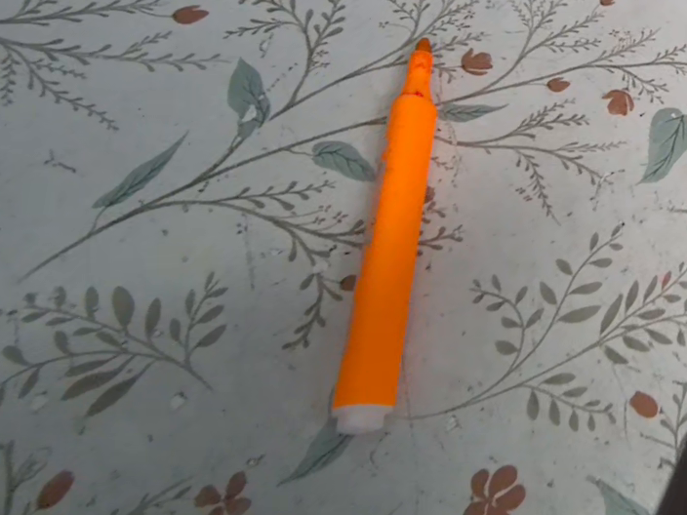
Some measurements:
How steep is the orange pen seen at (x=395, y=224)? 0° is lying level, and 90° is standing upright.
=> 0°.
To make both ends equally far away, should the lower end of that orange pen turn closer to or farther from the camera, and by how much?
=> Turn it farther from the camera by 20°.
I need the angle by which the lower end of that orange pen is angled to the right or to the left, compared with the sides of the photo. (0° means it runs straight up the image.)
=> To the left by 9°.
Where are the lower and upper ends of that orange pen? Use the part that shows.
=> (x=361, y=433) and (x=425, y=39)
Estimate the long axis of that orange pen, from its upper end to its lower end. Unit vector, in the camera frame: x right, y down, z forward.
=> x=-0.12, y=0.95, z=-0.29
